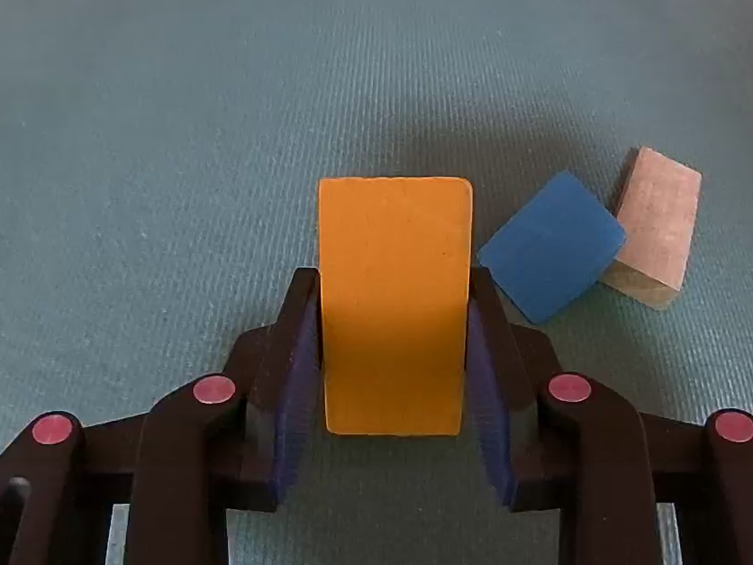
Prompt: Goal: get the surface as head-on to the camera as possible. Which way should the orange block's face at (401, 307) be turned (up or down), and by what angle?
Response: Turn it up by 23°.

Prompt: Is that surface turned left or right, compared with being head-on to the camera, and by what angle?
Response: Left by 1°.

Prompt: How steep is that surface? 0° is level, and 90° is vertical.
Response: 52°.

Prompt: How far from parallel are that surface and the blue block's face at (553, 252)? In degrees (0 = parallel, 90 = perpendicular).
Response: 36°.

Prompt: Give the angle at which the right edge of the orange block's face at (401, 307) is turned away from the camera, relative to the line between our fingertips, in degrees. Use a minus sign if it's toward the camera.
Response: -2

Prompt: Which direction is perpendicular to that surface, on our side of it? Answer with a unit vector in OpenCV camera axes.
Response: (-0.06, 0.34, -0.94)

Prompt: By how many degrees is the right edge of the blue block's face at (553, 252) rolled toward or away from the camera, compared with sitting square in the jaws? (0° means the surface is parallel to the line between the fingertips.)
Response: Toward by 31°.

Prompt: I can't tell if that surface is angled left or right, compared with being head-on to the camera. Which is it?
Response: Left.

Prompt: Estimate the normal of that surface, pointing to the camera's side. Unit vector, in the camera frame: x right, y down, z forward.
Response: (-0.53, -0.05, -0.85)

